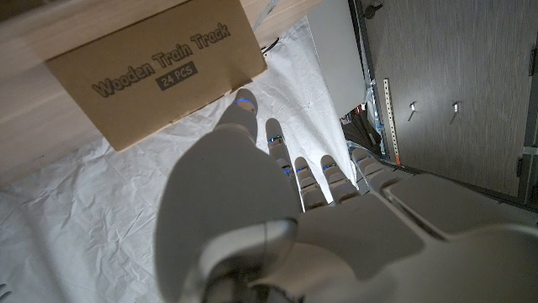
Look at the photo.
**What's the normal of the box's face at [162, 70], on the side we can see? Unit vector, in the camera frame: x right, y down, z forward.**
(0.35, 0.20, -0.91)

